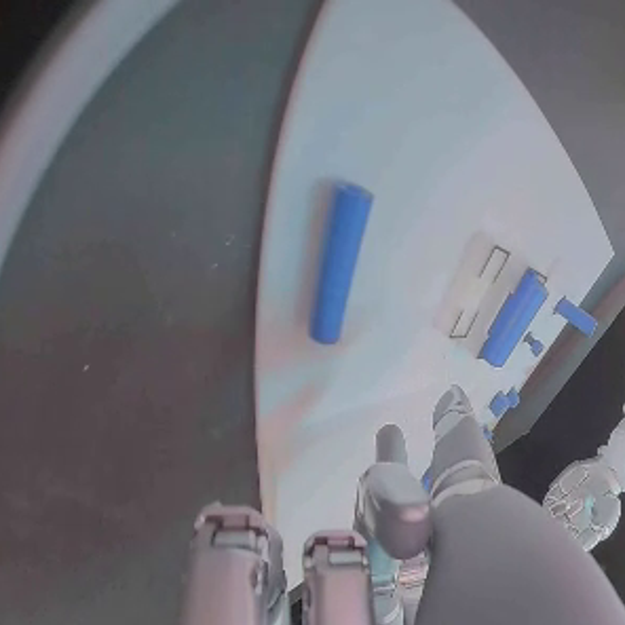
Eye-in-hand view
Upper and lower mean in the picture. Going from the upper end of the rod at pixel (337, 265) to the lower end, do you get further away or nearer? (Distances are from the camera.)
Further away.
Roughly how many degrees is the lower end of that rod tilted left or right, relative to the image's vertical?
Left by 11 deg.
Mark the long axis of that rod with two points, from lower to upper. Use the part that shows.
(324, 344) and (355, 186)
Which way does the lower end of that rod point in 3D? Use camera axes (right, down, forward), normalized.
(-0.12, 0.88, 0.47)
